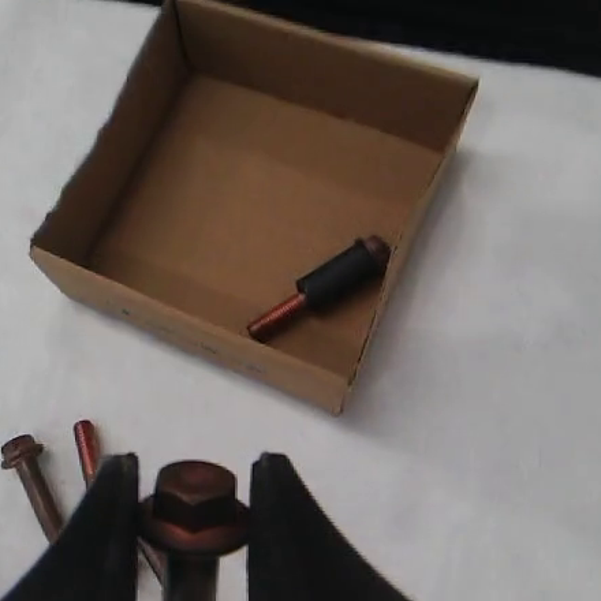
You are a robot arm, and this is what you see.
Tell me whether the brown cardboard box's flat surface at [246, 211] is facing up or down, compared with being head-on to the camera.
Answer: Up.
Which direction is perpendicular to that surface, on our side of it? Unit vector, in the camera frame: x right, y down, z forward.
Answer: (0.03, -0.33, -0.94)
